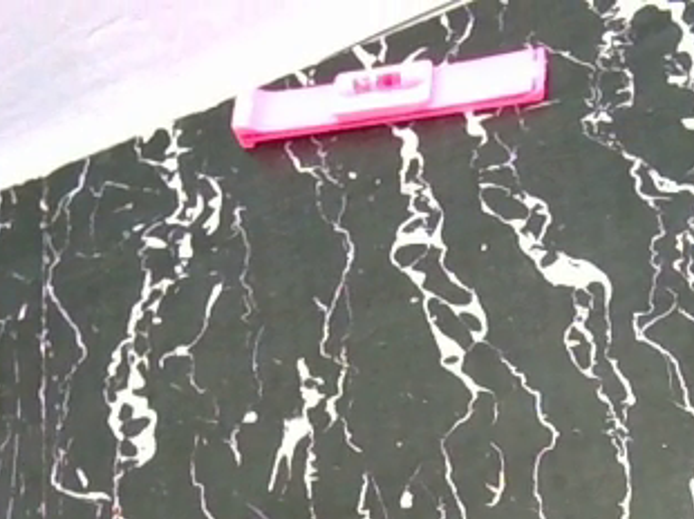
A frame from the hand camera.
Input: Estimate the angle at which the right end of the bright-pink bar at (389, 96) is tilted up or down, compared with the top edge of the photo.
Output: up by 9 deg
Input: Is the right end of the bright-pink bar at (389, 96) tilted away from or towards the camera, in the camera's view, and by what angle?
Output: towards by 15 deg
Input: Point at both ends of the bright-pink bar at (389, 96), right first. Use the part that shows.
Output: (546, 71) and (232, 123)
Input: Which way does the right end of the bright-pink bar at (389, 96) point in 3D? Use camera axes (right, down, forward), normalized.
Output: x=0.94, y=-0.12, z=-0.33
